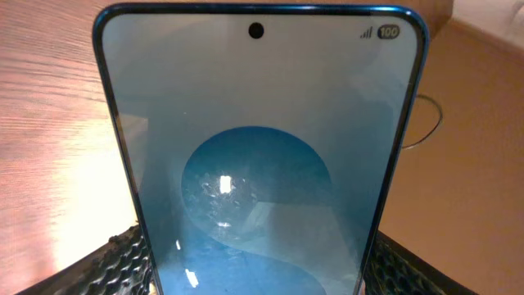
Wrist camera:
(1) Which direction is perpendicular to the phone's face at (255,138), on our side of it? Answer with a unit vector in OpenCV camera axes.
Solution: x=-0.04, y=0.42, z=-0.91
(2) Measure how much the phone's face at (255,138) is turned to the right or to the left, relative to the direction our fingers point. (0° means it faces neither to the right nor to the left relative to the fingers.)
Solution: to the left by 2°
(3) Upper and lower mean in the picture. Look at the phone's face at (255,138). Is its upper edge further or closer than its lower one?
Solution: closer
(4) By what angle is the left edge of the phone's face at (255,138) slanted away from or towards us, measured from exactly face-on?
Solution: away from us by 4°
